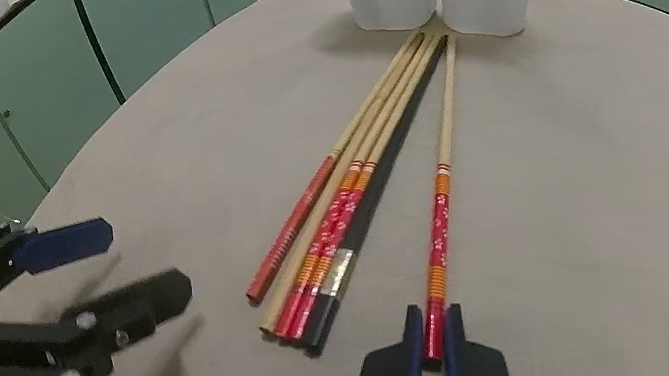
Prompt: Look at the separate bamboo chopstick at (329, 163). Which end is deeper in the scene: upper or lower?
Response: upper

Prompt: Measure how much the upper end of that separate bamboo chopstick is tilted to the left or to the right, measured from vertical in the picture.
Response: 32 degrees right

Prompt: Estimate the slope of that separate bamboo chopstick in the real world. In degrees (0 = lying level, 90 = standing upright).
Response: 0 degrees

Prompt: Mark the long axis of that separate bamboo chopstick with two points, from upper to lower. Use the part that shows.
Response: (418, 32) and (251, 302)

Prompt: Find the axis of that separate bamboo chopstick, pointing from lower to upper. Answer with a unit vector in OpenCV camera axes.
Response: x=0.40, y=-0.71, z=0.57

